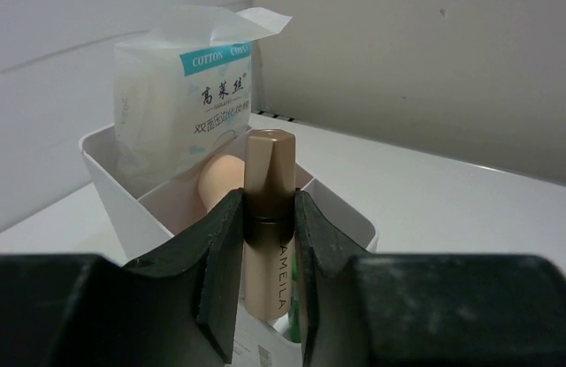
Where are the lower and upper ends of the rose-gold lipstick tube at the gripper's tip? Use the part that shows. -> (267, 320) and (269, 130)
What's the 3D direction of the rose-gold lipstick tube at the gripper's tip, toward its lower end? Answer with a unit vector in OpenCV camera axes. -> x=-0.02, y=0.95, z=0.31
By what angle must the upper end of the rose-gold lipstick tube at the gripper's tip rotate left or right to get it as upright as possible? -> Turn it left by 6°.
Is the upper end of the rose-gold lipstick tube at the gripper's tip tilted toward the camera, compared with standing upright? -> No.
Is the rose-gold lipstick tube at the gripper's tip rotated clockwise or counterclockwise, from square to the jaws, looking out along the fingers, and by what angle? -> Clockwise by 2°.
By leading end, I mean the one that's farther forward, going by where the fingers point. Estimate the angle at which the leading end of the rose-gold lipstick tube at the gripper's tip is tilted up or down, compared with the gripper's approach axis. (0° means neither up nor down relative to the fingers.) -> Up by 54°.
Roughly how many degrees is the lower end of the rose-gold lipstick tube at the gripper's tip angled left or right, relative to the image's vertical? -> Left by 1°.
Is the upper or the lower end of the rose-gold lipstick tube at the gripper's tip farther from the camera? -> The lower end.
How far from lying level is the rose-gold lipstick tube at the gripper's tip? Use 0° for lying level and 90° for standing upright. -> 73°.
